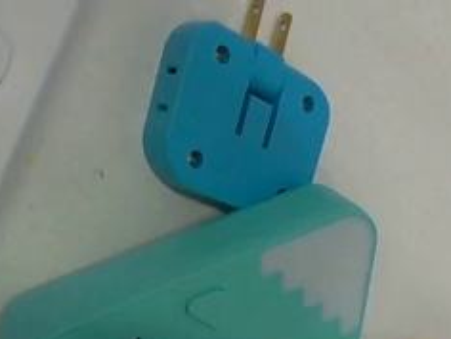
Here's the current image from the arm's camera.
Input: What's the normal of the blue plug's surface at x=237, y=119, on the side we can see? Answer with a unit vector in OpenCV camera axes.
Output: [0.53, 0.07, -0.84]
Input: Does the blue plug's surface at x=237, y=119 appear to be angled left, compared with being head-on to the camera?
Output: nope
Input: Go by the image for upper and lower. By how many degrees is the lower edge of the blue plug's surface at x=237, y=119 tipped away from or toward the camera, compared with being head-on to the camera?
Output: 2 deg away
